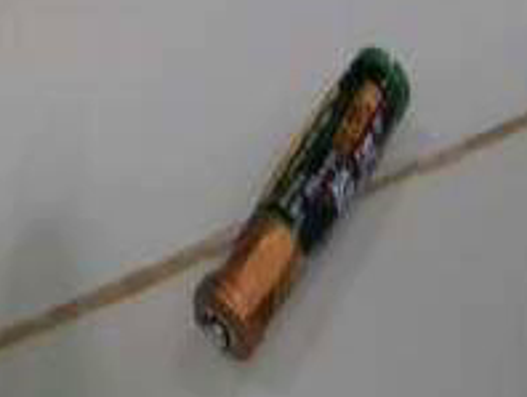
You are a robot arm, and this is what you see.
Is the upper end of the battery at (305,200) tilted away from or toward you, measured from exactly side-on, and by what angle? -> 31° away
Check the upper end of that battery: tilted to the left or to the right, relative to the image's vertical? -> Right
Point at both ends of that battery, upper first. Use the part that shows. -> (396,57) and (214,343)
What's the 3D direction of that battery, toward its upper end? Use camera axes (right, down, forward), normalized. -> (0.59, -0.66, 0.47)
